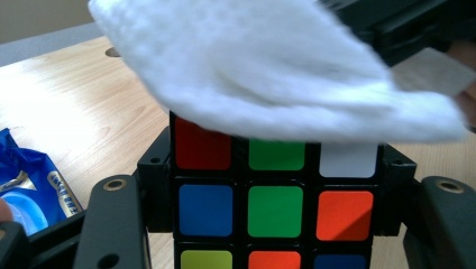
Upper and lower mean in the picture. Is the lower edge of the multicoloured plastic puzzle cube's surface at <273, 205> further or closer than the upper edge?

further

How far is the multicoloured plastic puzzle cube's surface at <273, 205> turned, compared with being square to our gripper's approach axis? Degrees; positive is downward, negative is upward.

-11

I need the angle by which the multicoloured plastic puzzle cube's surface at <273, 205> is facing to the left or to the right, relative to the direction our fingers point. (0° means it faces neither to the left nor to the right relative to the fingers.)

3° to the left

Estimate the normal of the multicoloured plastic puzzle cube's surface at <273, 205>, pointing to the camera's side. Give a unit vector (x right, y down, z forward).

(-0.05, 0.11, -0.99)

